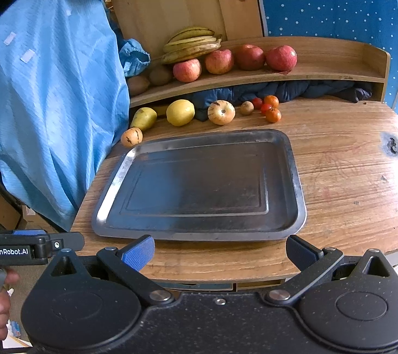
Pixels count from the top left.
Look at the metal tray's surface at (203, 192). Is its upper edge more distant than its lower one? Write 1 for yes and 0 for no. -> 1
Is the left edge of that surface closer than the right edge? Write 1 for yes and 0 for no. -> 0
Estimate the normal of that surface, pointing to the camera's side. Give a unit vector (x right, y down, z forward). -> (-0.25, -0.68, -0.69)
